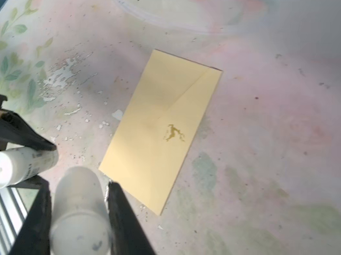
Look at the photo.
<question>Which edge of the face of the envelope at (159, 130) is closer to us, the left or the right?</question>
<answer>The right edge</answer>
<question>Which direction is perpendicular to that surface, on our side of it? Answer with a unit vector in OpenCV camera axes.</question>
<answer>[-0.12, -0.12, -0.99]</answer>
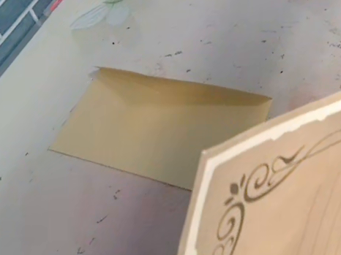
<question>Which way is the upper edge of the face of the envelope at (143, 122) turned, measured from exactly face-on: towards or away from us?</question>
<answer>Away from us</answer>
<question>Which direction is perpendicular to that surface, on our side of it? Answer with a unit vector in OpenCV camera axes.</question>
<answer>[-0.30, -0.57, -0.76]</answer>
